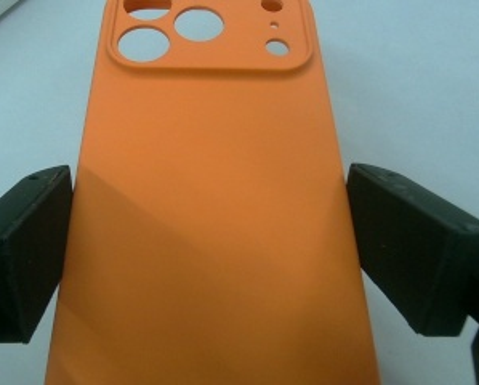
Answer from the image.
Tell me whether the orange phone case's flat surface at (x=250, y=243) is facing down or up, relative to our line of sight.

Up

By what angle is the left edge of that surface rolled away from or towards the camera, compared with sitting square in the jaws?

0 deg

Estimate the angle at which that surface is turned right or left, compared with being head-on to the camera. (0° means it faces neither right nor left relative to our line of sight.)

Right by 11 deg

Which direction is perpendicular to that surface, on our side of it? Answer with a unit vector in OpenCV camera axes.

(0.15, -0.35, -0.92)

